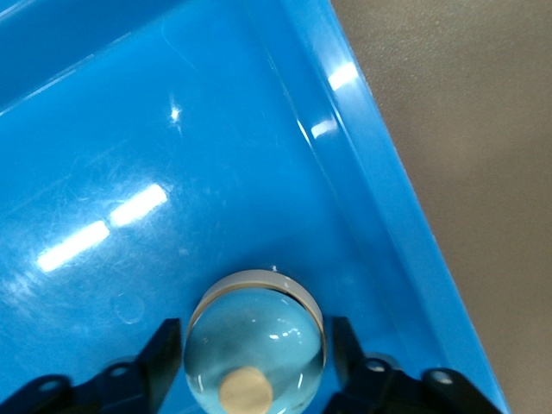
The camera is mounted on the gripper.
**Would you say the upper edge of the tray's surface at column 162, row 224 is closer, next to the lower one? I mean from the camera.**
Yes

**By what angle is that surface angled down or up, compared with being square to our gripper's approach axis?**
3° down

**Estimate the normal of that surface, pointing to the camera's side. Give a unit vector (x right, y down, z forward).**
[-0.06, 0.16, -0.99]

